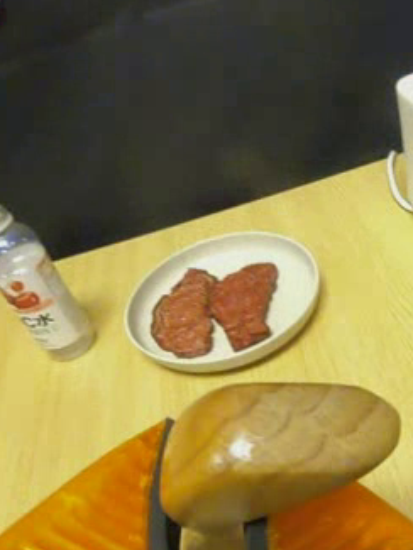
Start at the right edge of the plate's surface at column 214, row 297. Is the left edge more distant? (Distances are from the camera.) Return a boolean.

true

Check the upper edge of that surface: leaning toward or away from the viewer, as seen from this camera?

away from the viewer

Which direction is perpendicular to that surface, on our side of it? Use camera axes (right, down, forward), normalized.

[-0.27, -0.71, -0.65]

